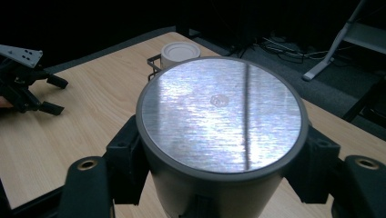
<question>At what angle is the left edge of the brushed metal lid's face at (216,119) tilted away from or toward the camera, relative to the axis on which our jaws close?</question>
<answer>Toward by 1°</answer>
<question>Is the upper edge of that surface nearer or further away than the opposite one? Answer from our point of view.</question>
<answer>Further away</answer>
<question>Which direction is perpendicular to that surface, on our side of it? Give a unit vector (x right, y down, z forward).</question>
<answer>(0.02, -0.67, -0.74)</answer>
